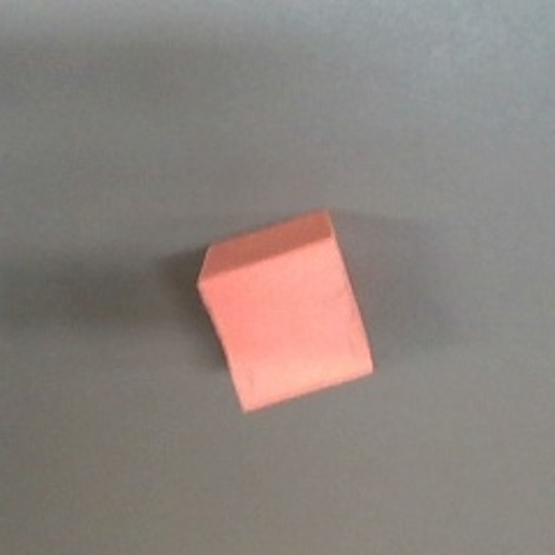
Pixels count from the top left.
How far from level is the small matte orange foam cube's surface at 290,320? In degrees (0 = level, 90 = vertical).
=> 3 deg
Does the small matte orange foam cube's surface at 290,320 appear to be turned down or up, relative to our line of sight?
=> down
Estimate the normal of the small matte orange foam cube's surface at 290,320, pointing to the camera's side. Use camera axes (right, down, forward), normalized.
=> (-0.03, 0.24, -0.97)
